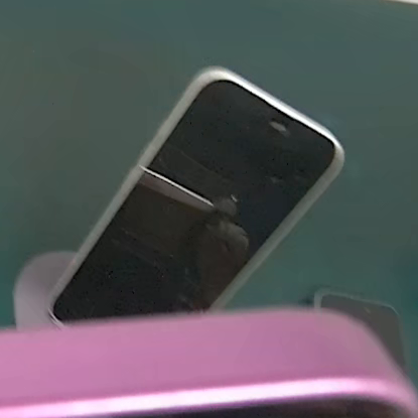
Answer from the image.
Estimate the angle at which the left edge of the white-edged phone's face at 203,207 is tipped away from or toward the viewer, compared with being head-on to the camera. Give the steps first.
Normal (right, down, forward): (0.07, 0.42, -0.91)
Result: toward the viewer by 4°
